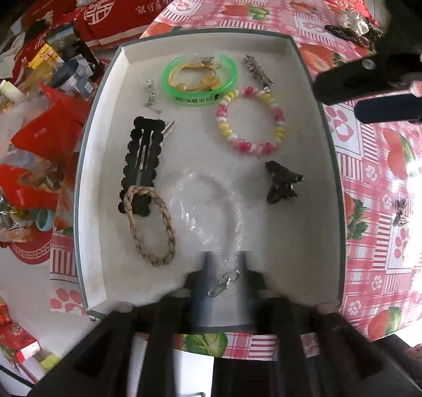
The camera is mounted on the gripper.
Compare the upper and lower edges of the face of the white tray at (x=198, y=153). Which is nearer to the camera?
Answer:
Lower
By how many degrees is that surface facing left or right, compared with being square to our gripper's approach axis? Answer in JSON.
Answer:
{"direction": "none", "degrees": 0}
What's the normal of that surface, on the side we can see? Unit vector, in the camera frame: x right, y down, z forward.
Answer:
x=-0.06, y=-0.15, z=-0.99
